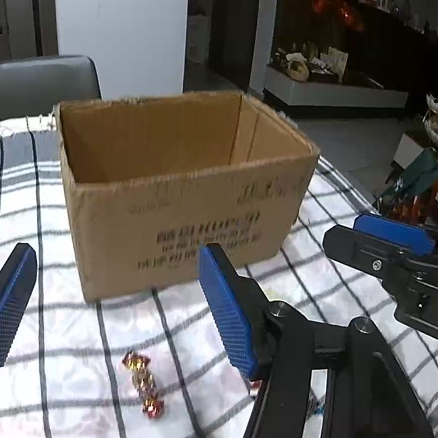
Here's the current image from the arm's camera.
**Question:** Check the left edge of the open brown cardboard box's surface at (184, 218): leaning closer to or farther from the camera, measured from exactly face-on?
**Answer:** closer to the camera

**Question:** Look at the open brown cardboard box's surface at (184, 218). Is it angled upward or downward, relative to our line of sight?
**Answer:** downward

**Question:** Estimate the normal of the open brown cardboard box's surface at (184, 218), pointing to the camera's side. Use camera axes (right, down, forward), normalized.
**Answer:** (0.44, 0.69, -0.58)

